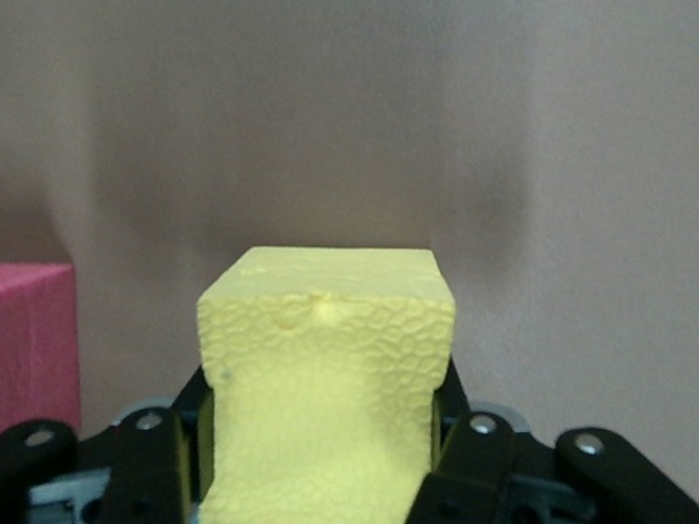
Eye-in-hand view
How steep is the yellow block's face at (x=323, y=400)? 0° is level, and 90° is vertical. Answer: 4°
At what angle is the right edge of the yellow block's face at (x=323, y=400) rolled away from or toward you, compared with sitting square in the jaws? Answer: 1° away from me
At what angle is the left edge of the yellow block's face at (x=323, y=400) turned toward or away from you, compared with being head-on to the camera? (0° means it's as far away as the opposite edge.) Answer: 4° away from me
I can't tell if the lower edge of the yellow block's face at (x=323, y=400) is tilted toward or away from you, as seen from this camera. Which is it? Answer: away from me
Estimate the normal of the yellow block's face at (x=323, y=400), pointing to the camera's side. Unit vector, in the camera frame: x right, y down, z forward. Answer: x=-0.02, y=0.20, z=-0.98
